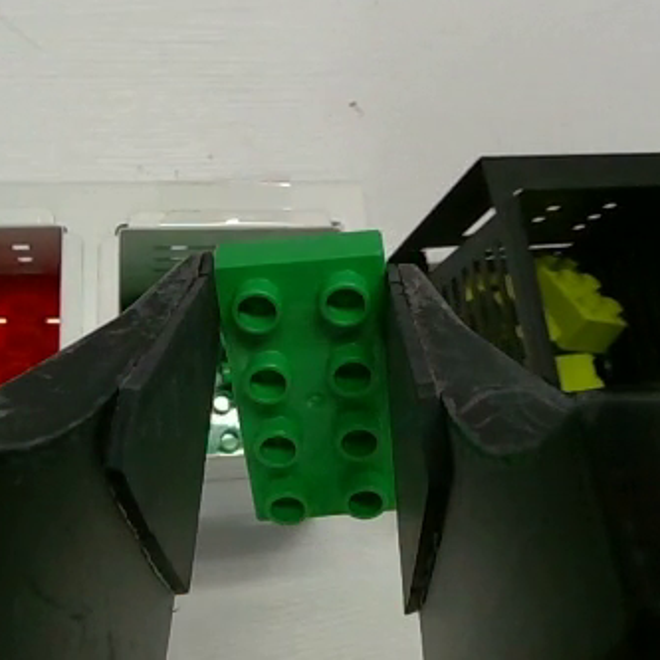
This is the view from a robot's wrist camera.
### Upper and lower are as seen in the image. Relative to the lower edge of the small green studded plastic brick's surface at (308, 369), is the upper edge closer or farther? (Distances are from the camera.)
Closer

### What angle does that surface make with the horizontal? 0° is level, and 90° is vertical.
47 deg

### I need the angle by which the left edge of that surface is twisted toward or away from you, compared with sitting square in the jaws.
1 deg toward

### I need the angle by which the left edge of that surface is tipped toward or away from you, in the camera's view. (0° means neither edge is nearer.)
2 deg away

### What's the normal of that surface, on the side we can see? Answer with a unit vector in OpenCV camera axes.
x=0.00, y=0.53, z=-0.85

